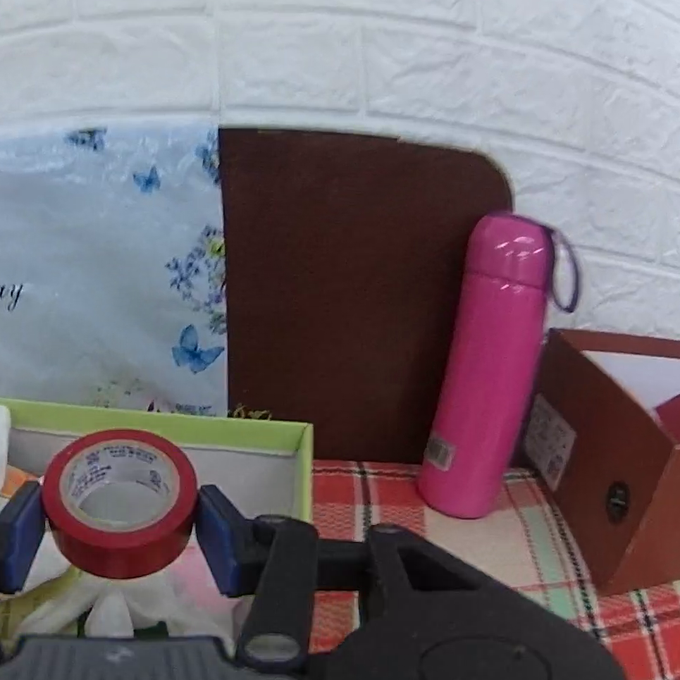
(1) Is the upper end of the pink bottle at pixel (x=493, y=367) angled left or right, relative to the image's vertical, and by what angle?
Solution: right by 12°
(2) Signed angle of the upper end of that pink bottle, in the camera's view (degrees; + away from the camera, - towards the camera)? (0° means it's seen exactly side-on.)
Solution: -8
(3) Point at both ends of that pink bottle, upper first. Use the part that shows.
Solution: (x=514, y=214) and (x=451, y=516)
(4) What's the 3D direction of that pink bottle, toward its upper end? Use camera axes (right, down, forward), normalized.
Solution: [0.16, -0.98, -0.15]
